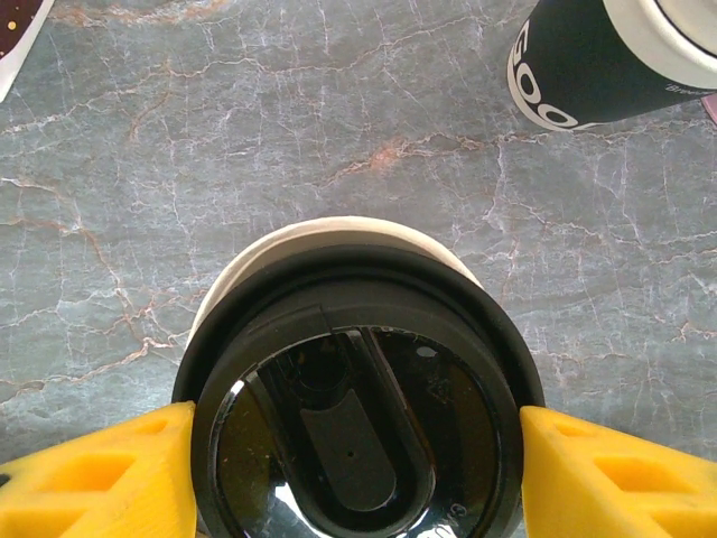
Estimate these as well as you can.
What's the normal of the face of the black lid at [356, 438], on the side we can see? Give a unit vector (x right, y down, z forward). [0.03, 0.13, -0.99]
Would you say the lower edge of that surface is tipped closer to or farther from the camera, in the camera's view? Farther from the camera
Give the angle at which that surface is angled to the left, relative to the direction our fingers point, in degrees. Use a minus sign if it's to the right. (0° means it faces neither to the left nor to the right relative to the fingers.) -3
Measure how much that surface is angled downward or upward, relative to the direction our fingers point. 19° upward
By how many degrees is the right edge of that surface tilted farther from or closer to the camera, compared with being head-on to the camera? 2° farther from the camera
